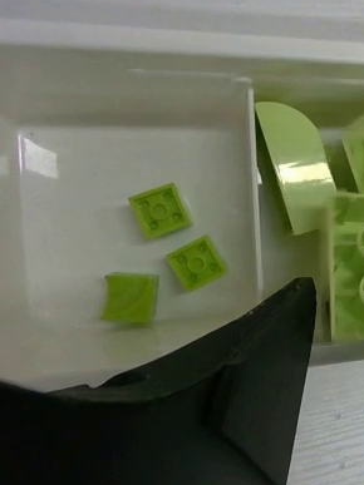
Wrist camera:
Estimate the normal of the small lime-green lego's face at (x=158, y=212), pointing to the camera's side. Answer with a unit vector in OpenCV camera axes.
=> x=0.04, y=0.10, z=-0.99
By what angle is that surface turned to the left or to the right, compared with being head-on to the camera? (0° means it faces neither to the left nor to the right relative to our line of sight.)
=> 0°
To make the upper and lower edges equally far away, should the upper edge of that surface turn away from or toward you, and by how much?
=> turn it away from me by 2°
